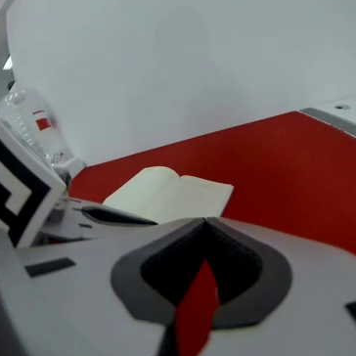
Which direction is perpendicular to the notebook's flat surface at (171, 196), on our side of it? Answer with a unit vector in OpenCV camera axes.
[-0.32, -0.74, -0.60]

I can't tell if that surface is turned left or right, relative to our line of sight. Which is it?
left

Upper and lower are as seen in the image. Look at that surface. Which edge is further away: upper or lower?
upper

